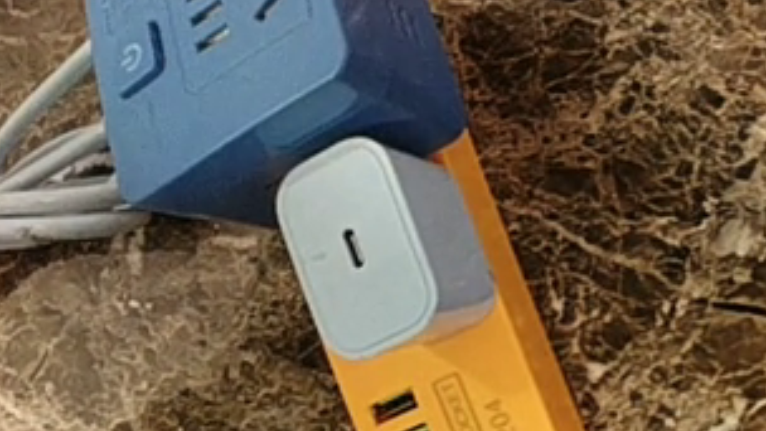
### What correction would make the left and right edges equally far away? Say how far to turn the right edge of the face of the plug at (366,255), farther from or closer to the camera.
turn it farther from the camera by 24°

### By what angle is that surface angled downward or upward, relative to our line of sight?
upward by 1°

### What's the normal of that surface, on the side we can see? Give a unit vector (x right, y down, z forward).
x=-0.39, y=-0.07, z=-0.92

